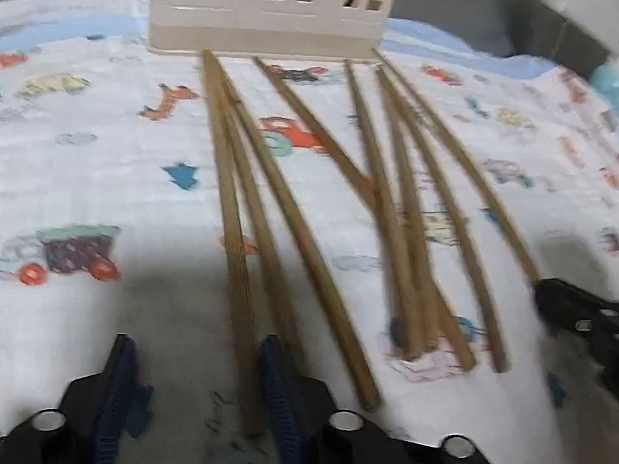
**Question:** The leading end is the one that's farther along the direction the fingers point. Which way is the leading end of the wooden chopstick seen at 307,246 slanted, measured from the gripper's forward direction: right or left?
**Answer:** Left.

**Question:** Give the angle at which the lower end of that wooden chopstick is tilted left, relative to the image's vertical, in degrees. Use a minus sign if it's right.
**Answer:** -24

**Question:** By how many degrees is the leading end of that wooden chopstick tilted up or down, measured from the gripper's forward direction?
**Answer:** 38° up.

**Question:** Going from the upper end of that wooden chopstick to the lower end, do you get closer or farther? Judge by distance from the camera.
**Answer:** Closer.

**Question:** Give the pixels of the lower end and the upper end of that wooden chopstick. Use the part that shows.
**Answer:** 372,409 and 229,88

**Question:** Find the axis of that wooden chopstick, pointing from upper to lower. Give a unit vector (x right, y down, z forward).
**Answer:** [0.36, 0.76, -0.54]

